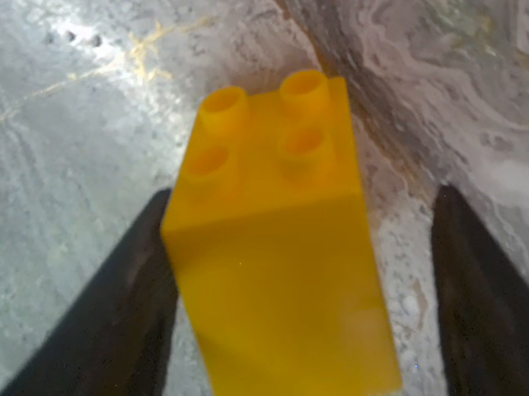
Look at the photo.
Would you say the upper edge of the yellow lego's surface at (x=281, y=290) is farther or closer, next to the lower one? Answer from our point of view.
closer
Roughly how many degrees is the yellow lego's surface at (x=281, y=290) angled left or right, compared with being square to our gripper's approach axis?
left by 1°
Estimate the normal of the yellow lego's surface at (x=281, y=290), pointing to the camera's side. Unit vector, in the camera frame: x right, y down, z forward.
(-0.07, 0.64, -0.77)
